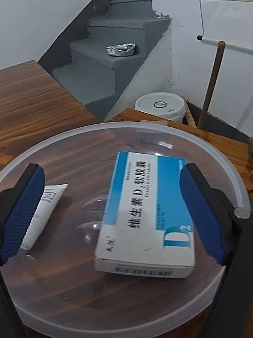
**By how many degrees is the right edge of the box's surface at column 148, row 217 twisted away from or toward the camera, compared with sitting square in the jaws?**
0 degrees

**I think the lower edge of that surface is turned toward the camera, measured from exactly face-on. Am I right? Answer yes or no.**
Yes

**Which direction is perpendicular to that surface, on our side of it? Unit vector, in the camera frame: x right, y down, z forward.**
(0.05, -0.72, -0.69)

